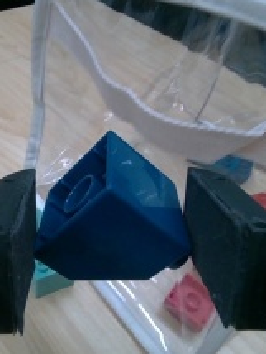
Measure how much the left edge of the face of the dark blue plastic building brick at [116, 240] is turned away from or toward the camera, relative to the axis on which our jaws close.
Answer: 4° away
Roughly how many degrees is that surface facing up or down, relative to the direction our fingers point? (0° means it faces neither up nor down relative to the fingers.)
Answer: 11° down
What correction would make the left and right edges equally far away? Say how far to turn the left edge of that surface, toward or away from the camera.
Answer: Turn it 1° away from the camera
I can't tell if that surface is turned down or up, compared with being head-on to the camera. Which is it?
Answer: Down
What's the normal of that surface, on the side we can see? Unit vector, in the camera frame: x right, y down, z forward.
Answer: (0.06, 0.50, -0.87)
